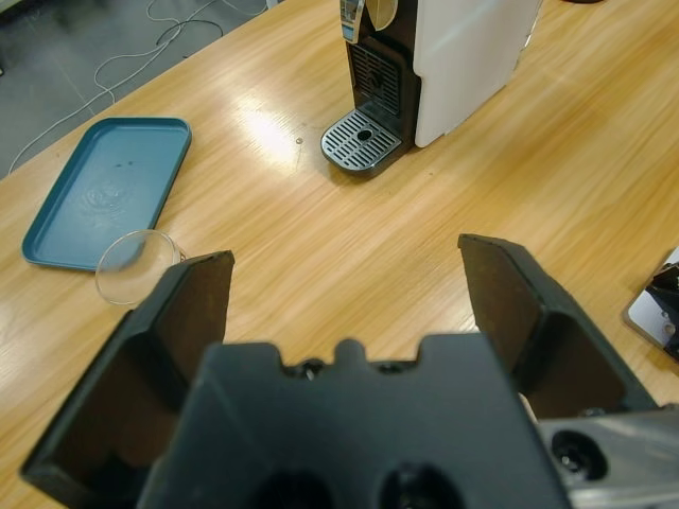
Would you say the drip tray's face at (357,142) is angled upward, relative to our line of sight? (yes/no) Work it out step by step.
Normal (right, down, forward): (-0.10, -0.44, -0.89)
Result: Yes.
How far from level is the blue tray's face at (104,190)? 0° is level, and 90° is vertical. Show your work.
Normal (right, down, forward): (-0.11, -0.44, -0.89)
Up: (-0.11, -0.44, -0.89)
Result: 0°.
